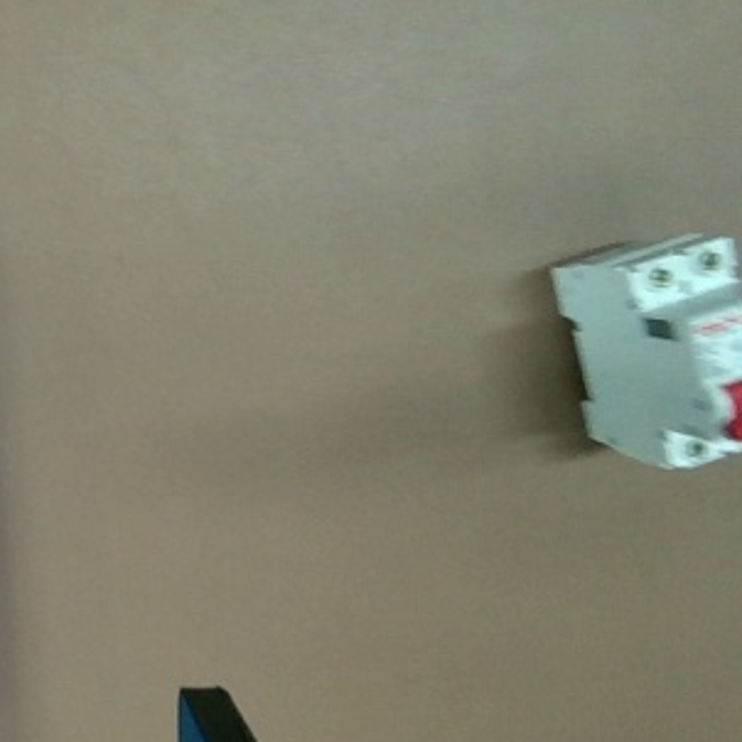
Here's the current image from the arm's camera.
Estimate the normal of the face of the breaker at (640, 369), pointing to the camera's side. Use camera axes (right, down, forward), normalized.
[-0.88, 0.31, -0.36]

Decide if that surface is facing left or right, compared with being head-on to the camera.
Left

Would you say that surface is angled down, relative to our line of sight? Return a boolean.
True

